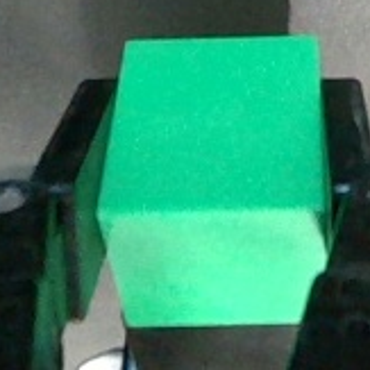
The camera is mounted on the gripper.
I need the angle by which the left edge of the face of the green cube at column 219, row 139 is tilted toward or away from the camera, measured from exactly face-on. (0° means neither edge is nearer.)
Away by 5 deg.

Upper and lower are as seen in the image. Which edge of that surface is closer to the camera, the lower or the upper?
Lower.

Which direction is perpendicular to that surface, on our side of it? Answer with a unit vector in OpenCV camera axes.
x=-0.10, y=-0.52, z=-0.85

